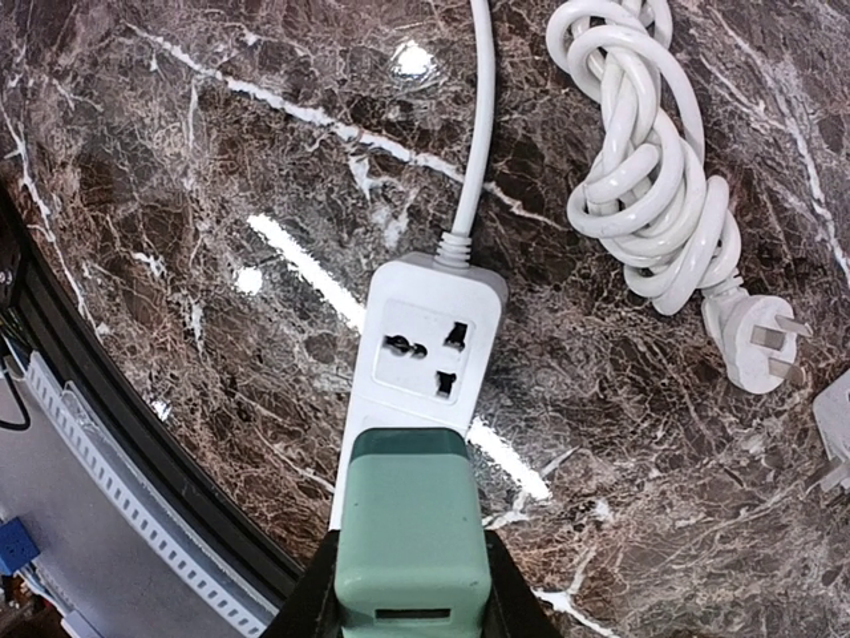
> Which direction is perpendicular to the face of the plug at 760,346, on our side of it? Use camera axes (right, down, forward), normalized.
(-0.01, 0.16, -0.99)
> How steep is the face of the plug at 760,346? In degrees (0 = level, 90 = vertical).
13 degrees.
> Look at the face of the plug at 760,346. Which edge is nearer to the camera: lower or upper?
Upper.
